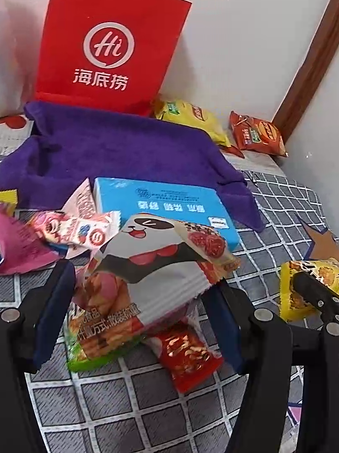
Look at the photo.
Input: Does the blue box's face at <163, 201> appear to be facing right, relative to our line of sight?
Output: Yes.
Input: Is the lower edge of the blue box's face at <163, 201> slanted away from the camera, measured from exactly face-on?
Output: No.
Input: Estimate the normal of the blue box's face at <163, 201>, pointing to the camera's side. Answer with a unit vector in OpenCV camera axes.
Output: [0.37, -0.60, -0.71]
